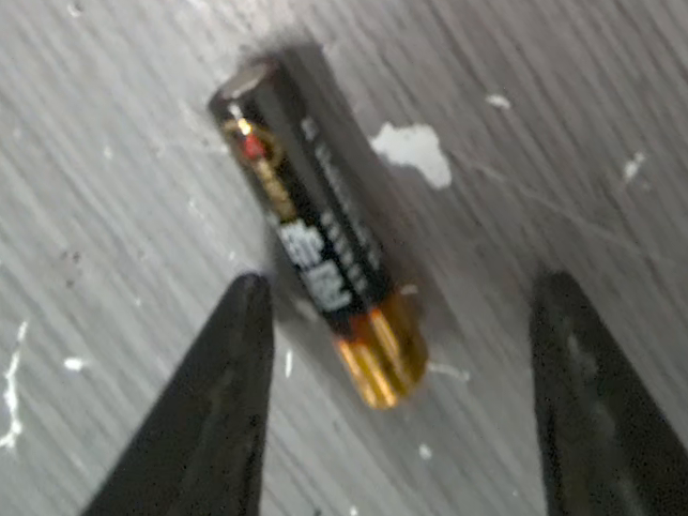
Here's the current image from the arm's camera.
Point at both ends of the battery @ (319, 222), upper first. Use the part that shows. (244, 68) and (404, 397)
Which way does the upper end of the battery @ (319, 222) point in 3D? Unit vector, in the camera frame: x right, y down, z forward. x=-0.44, y=-0.75, z=-0.49
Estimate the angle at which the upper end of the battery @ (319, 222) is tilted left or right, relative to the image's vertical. 26 degrees left
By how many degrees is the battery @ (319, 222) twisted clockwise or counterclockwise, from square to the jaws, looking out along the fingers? 25 degrees counterclockwise
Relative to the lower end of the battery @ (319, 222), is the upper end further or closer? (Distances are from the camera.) closer
